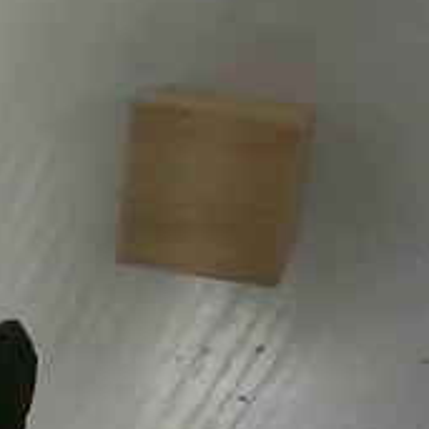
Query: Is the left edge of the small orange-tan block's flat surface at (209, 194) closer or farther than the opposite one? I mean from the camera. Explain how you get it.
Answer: Normal (right, down, forward): [-0.17, 0.22, -0.96]
Result: farther
